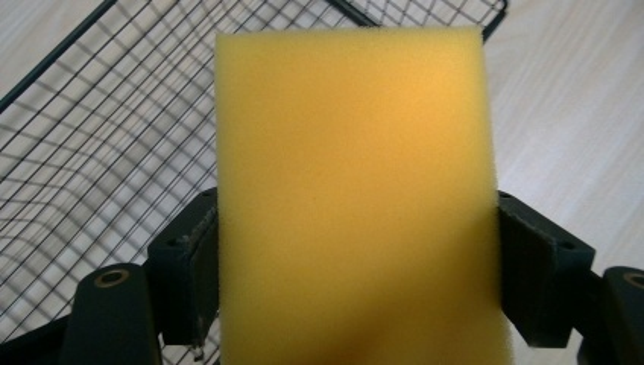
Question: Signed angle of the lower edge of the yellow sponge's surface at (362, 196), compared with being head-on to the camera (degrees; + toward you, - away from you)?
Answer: 0

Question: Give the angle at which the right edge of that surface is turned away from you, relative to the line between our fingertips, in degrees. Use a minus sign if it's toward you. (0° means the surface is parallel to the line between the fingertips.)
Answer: 1

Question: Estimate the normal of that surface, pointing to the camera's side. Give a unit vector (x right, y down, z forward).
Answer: (0.02, -0.04, -1.00)

